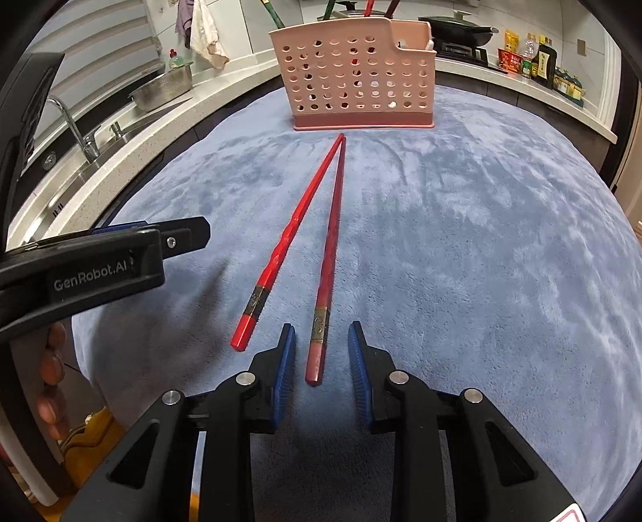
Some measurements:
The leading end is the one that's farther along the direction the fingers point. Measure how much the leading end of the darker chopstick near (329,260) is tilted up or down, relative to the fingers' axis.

Up by 39°.

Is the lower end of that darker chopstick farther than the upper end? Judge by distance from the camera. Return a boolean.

False

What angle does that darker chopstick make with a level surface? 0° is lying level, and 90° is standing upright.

2°.

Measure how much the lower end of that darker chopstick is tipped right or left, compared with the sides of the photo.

Left by 7°.

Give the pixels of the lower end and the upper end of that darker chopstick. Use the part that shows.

(312,386) and (344,135)

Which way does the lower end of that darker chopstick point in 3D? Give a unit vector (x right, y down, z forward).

x=-0.12, y=0.78, z=-0.61

